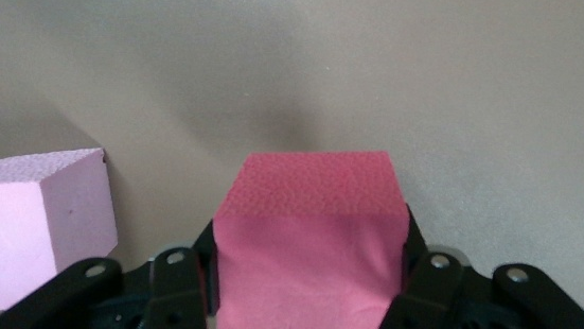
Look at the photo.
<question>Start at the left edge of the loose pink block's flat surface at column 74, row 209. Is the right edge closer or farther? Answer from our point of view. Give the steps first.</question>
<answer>Normal (right, down, forward): x=0.99, y=-0.12, z=-0.10
Result: Farther</answer>
